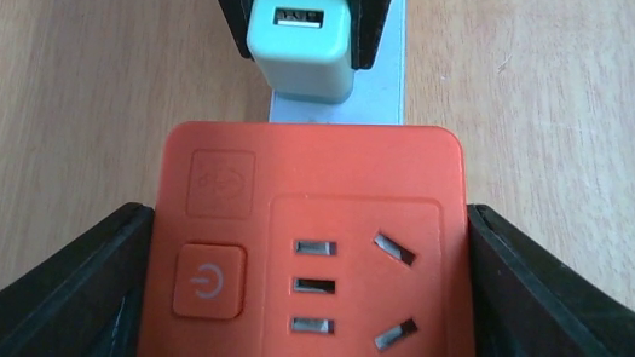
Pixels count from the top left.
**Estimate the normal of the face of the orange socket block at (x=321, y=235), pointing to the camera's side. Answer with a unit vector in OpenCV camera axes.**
(-0.08, -0.12, -0.99)

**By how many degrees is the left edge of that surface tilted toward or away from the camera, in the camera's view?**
4 degrees away.

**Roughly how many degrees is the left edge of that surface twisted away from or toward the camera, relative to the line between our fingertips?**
6 degrees away.

